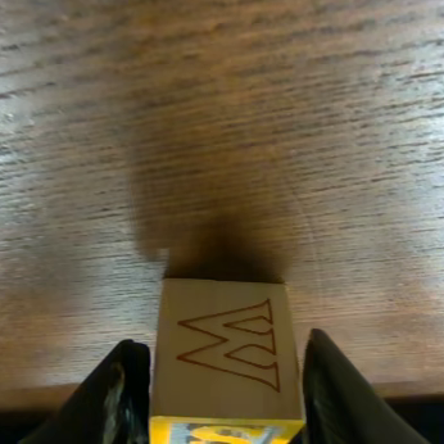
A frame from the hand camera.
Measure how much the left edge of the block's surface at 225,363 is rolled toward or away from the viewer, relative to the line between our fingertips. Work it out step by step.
Normal (right, down, forward): [0.09, -0.65, -0.75]
Line between the fingertips: [1.00, 0.01, 0.03]
Result: Toward by 4 deg.
